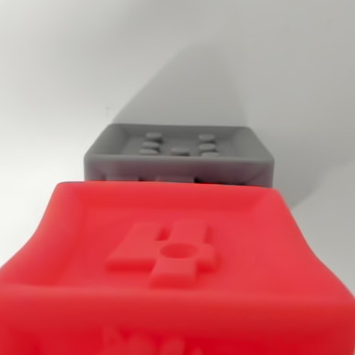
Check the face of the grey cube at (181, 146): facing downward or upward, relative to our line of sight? upward
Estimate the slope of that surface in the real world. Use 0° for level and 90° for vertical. 90 degrees
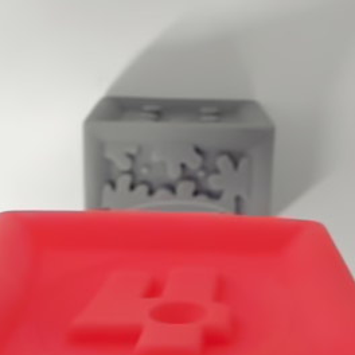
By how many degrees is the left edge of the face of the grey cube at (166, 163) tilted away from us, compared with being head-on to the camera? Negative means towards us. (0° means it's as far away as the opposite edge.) 1
